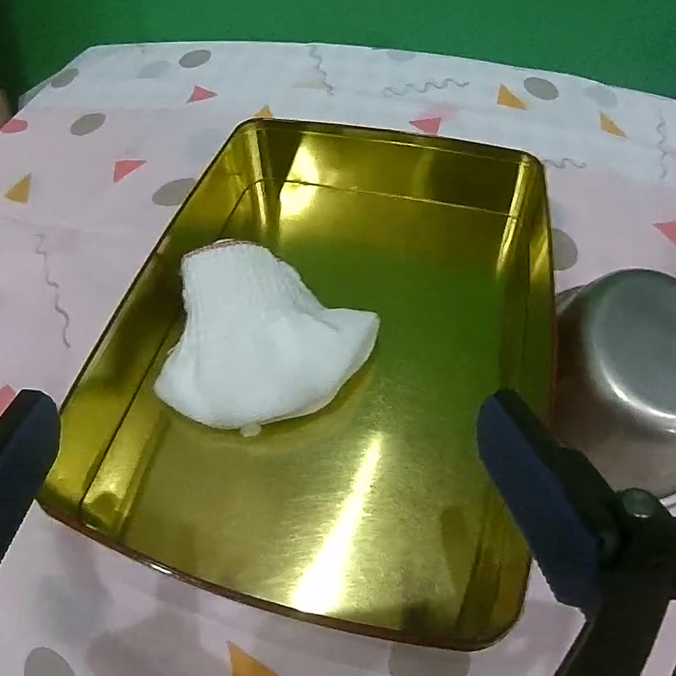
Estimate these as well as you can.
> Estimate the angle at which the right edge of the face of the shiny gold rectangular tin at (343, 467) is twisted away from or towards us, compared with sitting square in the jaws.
7° towards.
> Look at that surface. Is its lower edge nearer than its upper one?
Yes.
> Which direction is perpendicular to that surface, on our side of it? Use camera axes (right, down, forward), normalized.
[0.00, -0.53, -0.84]
